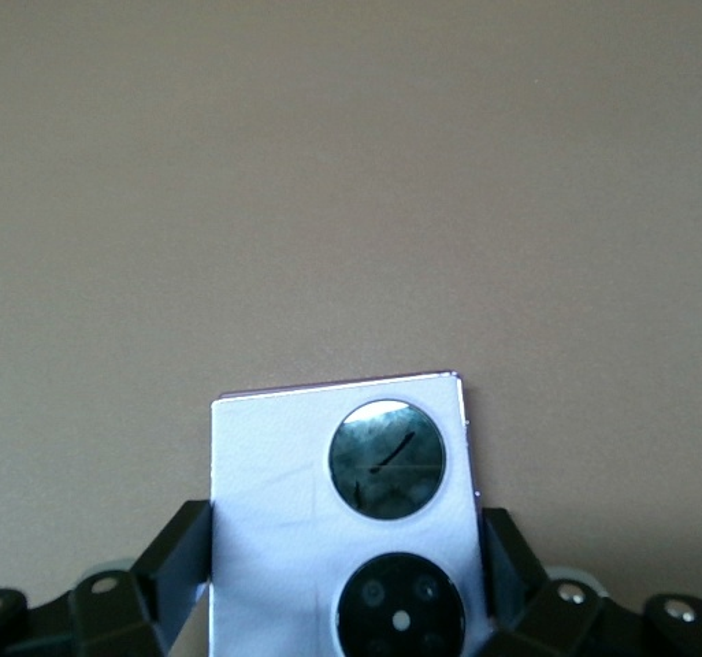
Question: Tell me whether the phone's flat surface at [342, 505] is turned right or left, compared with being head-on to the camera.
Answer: Left.

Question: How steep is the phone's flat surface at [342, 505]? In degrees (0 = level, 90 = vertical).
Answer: 4 deg.

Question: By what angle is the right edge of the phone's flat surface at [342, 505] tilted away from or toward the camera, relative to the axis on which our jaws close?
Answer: Toward the camera by 6 deg.

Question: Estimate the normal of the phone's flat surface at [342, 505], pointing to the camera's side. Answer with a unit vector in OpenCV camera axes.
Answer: [-0.16, -0.27, -0.95]

